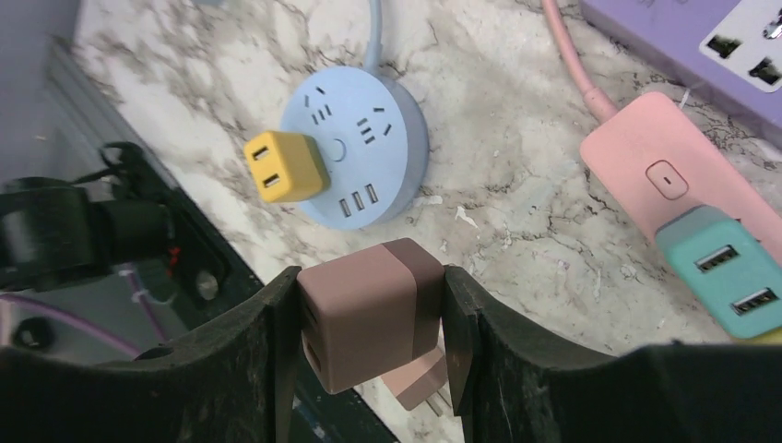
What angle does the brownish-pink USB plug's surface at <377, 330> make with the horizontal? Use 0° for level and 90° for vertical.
57°
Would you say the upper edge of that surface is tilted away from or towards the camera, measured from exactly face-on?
Towards
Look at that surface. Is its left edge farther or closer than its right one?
Closer
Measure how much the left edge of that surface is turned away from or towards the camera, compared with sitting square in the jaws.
Towards by 25°
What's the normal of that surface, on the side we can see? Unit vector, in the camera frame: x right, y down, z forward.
(0.42, 0.42, -0.80)
